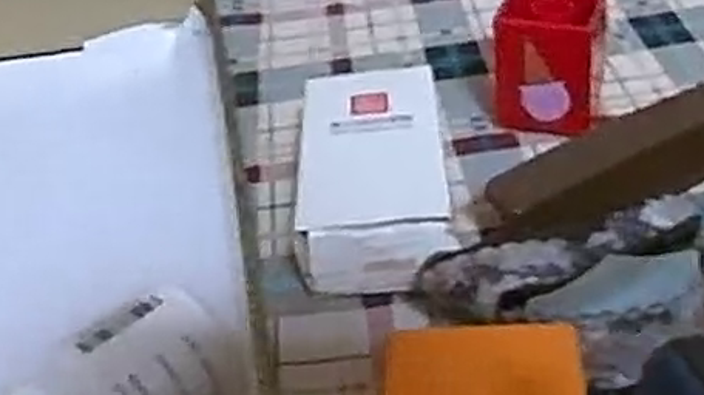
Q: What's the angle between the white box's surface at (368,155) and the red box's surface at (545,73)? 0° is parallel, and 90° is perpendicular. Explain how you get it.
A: Normal (right, down, forward): (-0.09, -0.78, -0.62)
Other normal: (-0.33, 0.60, -0.73)
Result: 89 deg
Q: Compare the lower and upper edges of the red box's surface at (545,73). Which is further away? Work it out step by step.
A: Normal (right, down, forward): (-0.33, 0.60, -0.73)
Result: Lower
